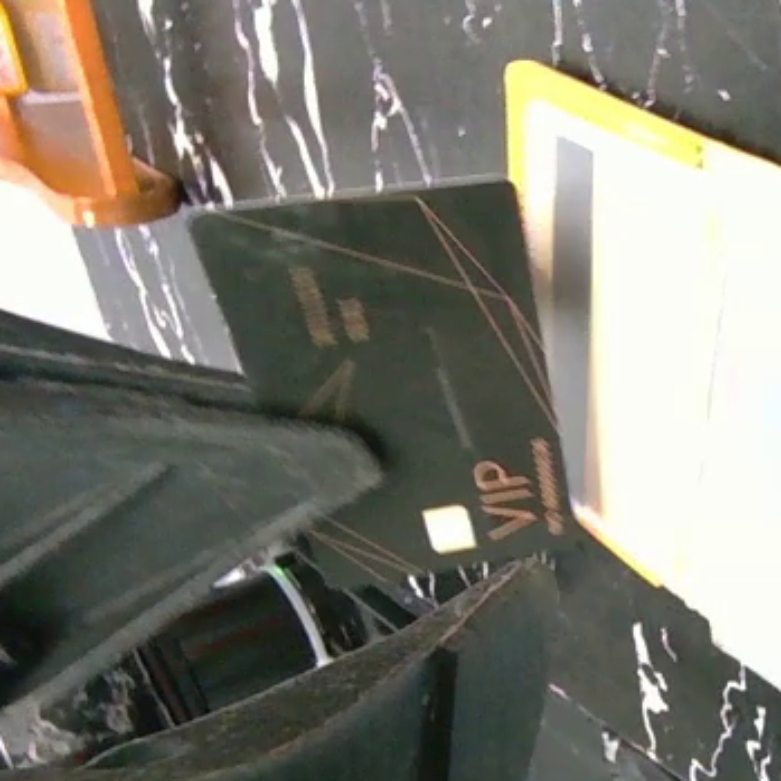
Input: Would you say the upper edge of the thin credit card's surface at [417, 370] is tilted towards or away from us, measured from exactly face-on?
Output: Towards.
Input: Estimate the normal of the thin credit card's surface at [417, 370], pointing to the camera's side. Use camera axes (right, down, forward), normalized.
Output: [-0.02, 0.48, -0.88]
